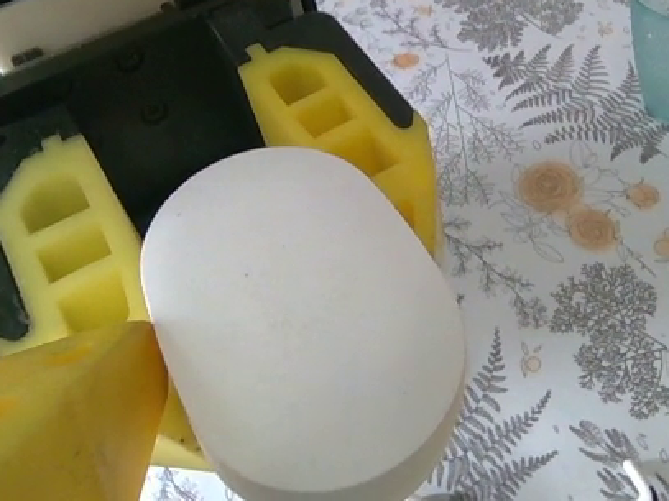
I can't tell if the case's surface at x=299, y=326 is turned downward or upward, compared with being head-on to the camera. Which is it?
upward
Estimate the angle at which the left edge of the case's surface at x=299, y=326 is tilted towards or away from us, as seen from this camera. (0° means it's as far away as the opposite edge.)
away from us by 10°
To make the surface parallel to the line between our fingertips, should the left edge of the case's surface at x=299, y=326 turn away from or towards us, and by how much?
0°
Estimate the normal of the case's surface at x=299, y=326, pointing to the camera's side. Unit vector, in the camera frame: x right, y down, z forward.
[-0.11, -0.53, -0.84]
